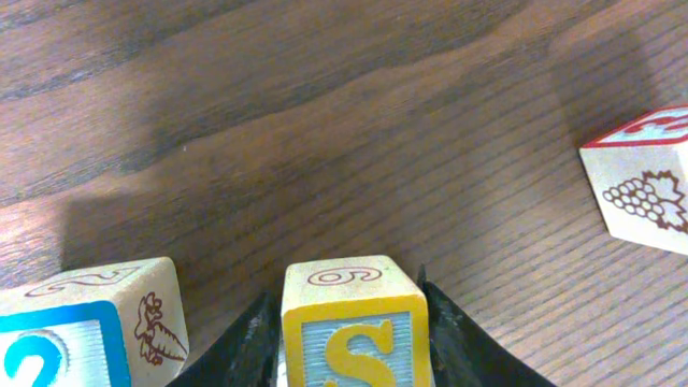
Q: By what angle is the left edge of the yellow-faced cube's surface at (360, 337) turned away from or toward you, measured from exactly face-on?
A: Toward by 5 degrees
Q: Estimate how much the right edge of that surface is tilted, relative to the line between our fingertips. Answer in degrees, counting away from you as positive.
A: 2
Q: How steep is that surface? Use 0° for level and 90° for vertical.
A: 5 degrees
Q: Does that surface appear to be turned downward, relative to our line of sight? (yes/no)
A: Yes
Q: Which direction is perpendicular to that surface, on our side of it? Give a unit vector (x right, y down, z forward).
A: (0.04, 0.09, -0.99)
